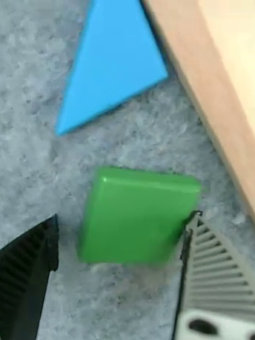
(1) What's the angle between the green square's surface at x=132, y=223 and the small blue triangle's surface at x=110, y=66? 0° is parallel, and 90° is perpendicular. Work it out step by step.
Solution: Normal (right, down, forward): x=0.23, y=0.48, z=-0.85
Other normal: x=0.19, y=0.44, z=-0.88
Result: 3 deg.
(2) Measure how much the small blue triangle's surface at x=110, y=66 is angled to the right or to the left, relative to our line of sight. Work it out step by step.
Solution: Normal (right, down, forward): x=0.19, y=0.44, z=-0.88
Result: 9 deg right.
